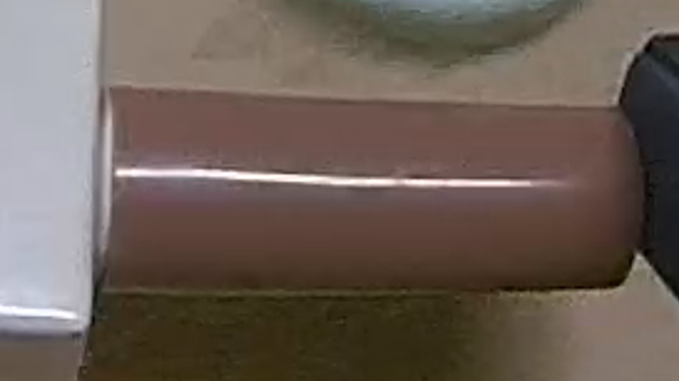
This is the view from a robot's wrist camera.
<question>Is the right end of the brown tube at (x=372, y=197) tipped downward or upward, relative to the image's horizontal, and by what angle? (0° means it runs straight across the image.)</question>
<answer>2° down</answer>
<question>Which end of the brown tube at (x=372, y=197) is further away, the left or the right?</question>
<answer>right</answer>
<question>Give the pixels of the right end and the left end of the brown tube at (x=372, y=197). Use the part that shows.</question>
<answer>(x=640, y=202) and (x=103, y=184)</answer>
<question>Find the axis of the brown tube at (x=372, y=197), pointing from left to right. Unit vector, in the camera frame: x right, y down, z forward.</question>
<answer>x=0.99, y=0.05, z=0.15</answer>
